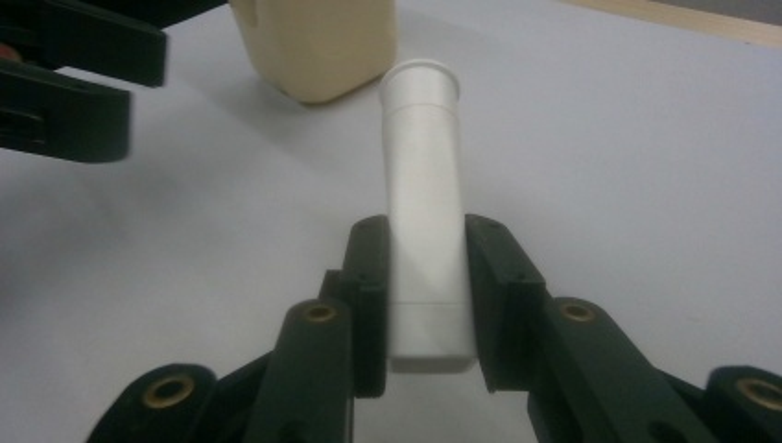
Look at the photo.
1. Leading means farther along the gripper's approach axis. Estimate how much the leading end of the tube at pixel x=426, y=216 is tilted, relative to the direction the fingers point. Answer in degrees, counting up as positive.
45
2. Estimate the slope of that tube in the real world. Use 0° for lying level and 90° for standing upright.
15°
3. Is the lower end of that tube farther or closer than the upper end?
Closer
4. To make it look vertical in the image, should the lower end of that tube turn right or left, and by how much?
Turn it 3° left
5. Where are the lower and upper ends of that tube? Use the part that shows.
x=433, y=372 and x=419, y=59
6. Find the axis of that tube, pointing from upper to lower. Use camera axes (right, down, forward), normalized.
(0.00, 0.89, -0.45)
